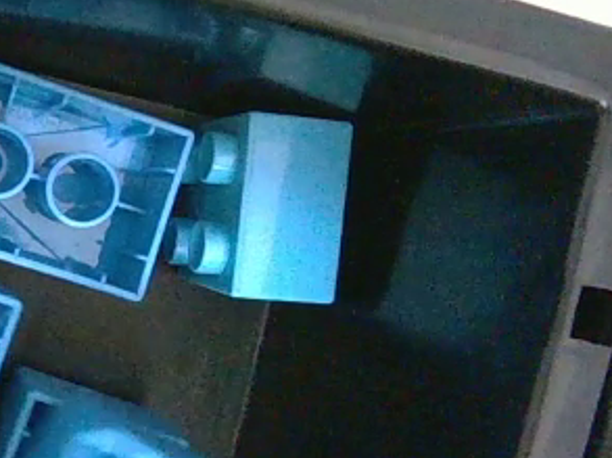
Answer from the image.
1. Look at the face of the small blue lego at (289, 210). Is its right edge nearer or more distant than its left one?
more distant
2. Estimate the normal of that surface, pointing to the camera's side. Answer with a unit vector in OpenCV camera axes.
x=0.42, y=0.06, z=-0.91
